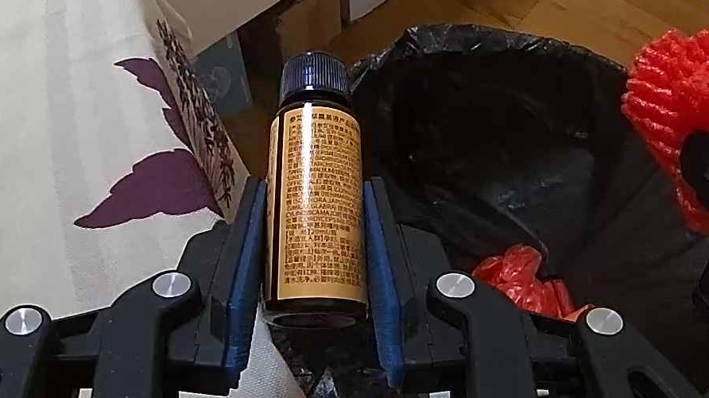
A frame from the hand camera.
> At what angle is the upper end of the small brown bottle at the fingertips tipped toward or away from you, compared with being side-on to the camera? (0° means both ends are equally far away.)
Away by 28 degrees.
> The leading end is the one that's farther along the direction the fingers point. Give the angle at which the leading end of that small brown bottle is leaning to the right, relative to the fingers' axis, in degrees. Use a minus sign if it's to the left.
0
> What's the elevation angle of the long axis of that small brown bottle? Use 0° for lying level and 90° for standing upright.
5 degrees.
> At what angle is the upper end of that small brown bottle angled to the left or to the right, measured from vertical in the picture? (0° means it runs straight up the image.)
0 degrees.
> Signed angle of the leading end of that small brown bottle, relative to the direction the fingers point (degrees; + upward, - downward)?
35
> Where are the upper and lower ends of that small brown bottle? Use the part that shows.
<312, 52> and <312, 327>
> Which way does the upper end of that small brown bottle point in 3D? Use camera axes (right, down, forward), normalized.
[-0.04, -0.91, 0.42]
